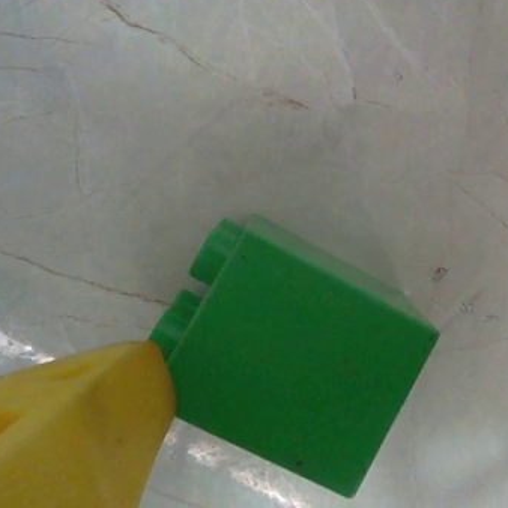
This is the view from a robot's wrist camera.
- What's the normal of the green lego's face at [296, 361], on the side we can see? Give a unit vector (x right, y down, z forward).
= [-0.10, 0.15, -0.98]
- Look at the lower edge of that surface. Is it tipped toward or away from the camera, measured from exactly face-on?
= away
